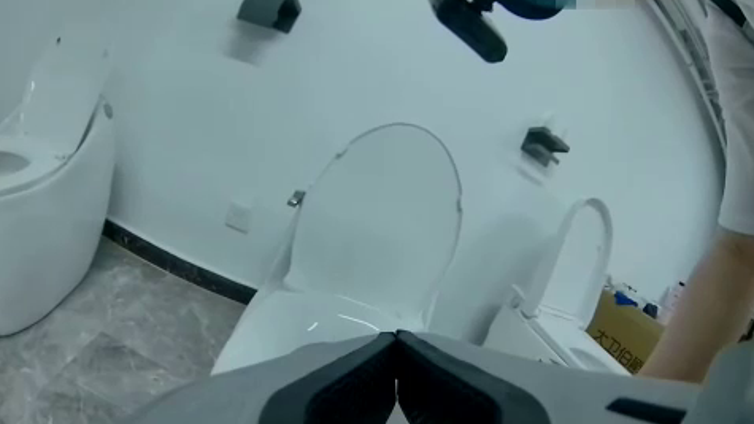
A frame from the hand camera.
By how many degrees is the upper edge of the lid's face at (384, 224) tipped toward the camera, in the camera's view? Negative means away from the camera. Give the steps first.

Normal (right, down, forward): x=0.15, y=0.04, z=-0.99
Result: 5

